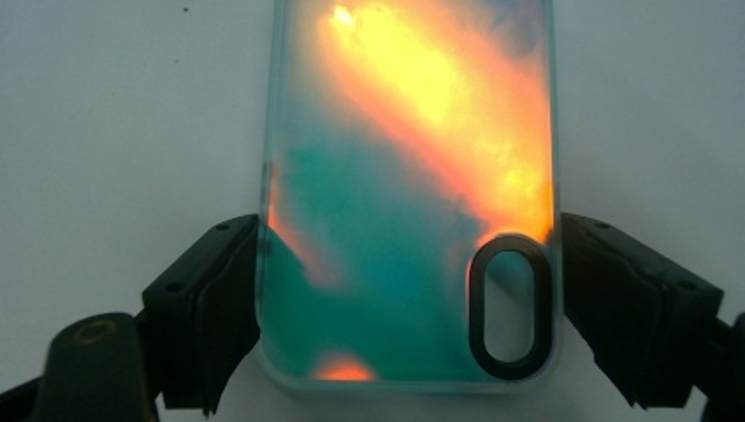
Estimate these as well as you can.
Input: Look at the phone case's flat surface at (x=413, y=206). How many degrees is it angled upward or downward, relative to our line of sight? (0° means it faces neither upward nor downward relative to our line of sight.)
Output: 8° upward.
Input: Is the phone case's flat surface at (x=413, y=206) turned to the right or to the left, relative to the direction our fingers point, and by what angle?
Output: 0°.
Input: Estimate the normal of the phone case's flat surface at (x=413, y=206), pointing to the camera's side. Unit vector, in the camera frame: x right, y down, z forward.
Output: x=0.00, y=-0.13, z=-0.99
